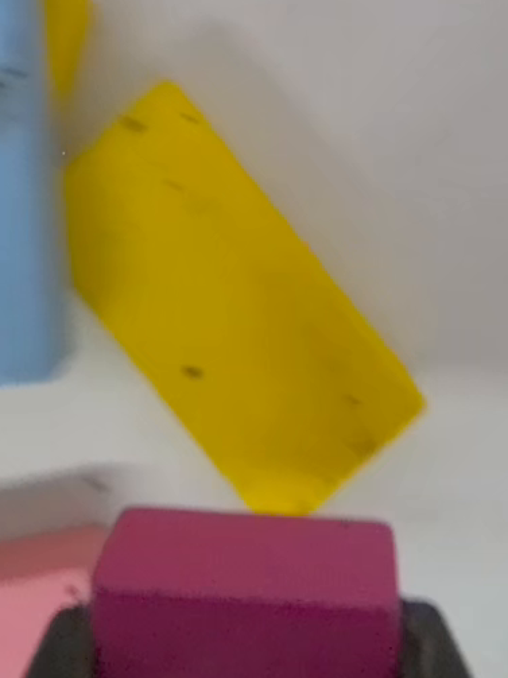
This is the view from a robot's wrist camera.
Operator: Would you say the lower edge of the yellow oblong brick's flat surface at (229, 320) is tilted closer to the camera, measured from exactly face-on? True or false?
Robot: False.
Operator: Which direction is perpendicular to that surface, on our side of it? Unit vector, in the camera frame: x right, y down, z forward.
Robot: [-0.02, 0.21, -0.98]
